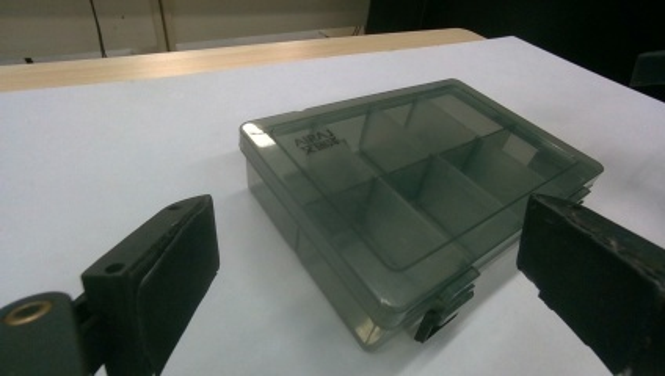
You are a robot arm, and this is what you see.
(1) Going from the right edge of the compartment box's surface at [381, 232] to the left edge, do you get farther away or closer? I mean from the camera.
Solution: Closer.
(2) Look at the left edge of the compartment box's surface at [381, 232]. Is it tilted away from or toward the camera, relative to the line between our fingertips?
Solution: Toward the camera.
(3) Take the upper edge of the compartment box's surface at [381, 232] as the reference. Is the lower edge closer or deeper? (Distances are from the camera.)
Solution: Closer.
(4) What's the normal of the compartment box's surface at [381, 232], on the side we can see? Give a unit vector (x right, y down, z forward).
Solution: [0.17, -0.74, -0.65]
